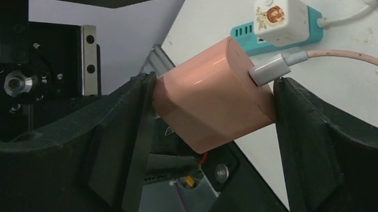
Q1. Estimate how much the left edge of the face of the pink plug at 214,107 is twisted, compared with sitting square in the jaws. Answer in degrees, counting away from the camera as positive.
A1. 6

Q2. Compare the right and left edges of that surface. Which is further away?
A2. left

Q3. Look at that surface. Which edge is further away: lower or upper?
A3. lower

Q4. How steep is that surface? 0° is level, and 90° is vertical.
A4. 55 degrees

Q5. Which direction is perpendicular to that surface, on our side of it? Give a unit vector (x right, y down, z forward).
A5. (-0.19, 0.58, -0.79)

